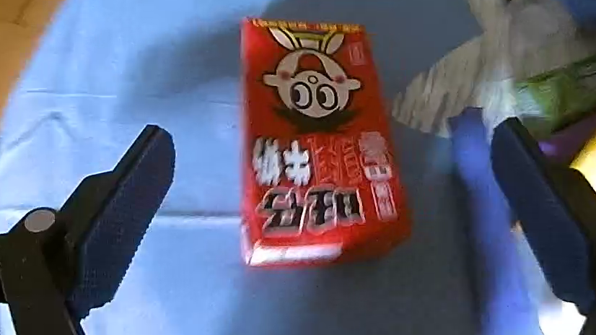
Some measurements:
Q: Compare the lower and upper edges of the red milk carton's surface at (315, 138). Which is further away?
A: Upper
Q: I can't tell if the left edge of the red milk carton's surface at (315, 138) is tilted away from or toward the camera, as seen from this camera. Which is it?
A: Toward
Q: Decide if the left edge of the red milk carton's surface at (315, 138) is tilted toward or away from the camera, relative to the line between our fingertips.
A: Toward
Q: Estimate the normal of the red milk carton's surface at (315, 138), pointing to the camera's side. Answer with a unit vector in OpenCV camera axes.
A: x=0.19, y=-0.40, z=-0.90
